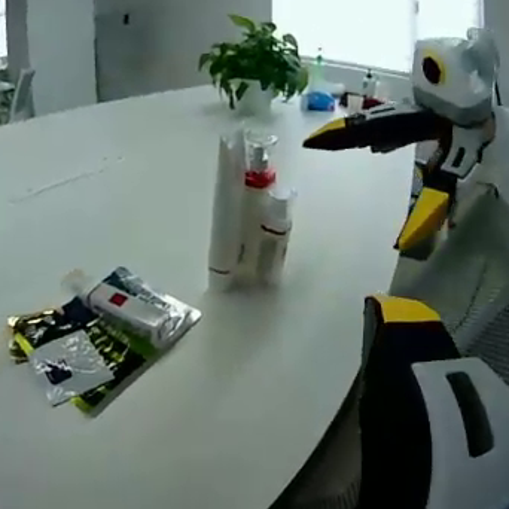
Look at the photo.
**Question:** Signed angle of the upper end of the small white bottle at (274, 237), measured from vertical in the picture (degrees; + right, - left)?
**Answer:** 10

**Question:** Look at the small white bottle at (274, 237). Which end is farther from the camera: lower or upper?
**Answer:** Lower.

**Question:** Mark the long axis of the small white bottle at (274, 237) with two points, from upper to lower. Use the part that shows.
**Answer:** (282, 188) and (265, 285)

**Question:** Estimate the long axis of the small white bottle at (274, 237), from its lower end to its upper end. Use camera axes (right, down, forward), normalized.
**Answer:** (0.10, -0.78, -0.61)

